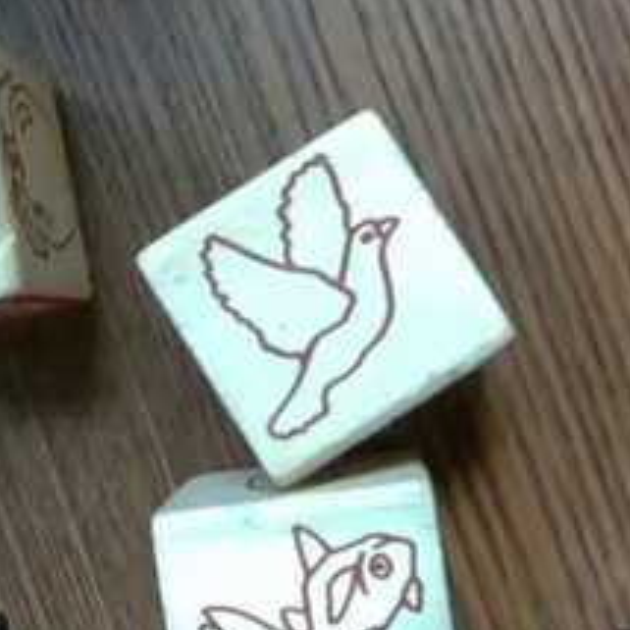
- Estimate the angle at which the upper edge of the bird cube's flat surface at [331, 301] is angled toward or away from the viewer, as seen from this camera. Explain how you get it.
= Normal (right, down, forward): [-0.03, -0.03, -1.00]
Result: 3 degrees away from the viewer
